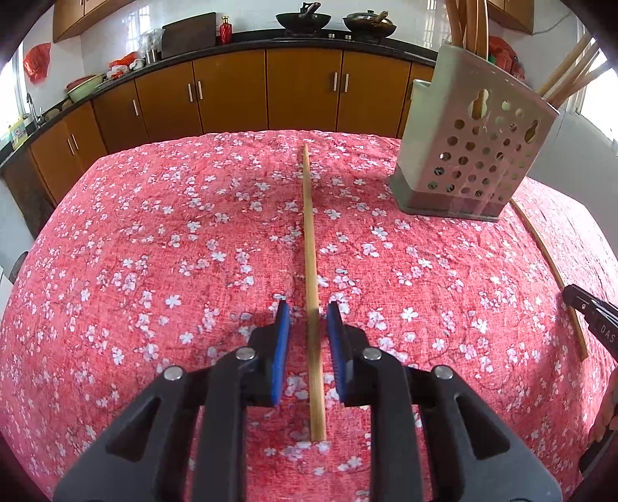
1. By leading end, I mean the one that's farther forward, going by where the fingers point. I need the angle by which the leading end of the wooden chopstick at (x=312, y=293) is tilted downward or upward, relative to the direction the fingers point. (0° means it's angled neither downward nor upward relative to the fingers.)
37° up
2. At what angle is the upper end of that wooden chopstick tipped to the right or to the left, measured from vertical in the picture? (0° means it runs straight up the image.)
3° left
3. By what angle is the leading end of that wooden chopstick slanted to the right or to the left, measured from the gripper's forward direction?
2° left
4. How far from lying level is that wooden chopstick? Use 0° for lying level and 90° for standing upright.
0°
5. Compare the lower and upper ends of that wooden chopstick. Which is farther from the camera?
Upper
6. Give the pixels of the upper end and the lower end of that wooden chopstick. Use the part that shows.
(x=304, y=143) and (x=318, y=441)
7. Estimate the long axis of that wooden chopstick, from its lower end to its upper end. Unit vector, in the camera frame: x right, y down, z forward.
[-0.04, -0.78, 0.62]
